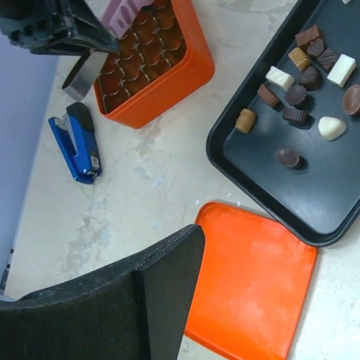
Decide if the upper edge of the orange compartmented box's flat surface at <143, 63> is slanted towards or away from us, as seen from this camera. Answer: Away from us
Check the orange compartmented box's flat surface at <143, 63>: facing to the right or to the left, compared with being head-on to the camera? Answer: To the left
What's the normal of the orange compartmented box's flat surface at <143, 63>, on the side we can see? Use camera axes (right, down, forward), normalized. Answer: x=-0.64, y=-0.17, z=-0.75
